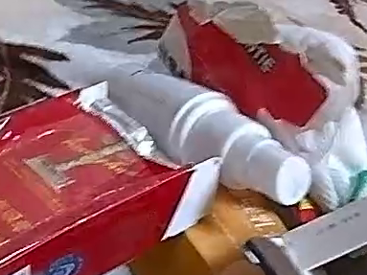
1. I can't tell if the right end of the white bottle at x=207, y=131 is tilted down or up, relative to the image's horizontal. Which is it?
down
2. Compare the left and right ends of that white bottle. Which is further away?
the left end
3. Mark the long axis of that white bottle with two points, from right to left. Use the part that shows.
x=306, y=194 and x=103, y=73
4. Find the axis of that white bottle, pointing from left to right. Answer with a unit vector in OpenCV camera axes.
[0.68, 0.41, -0.61]
